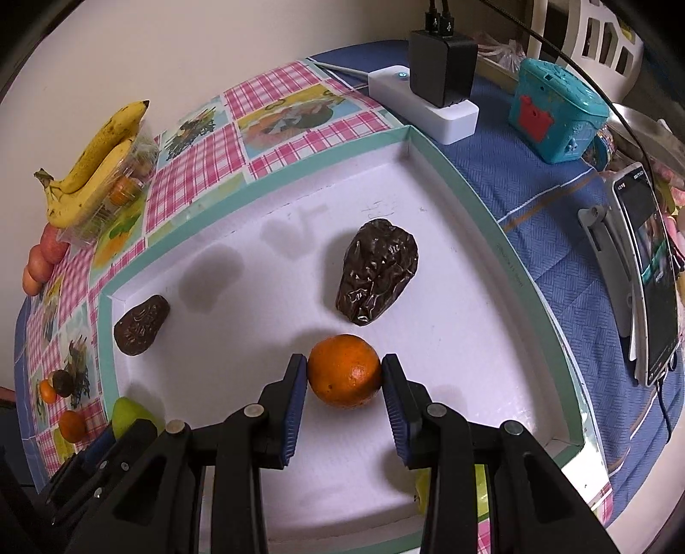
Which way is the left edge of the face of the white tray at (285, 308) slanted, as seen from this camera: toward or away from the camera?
Away from the camera.
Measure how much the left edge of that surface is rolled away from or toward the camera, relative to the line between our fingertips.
9 degrees away from the camera.
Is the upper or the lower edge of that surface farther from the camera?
The upper edge.
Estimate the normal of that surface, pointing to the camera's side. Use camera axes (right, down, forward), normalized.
[-0.16, -0.35, -0.92]
